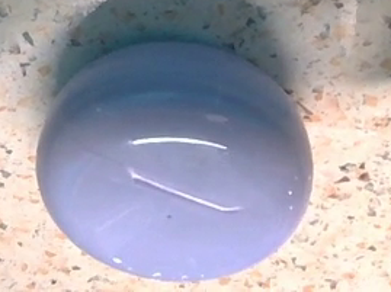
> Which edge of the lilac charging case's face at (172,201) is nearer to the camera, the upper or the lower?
Upper
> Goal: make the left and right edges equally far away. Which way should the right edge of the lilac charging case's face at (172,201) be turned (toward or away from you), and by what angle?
Turn it 5° away from me
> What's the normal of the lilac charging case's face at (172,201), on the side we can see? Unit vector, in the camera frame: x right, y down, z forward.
[-0.03, 0.66, -0.75]
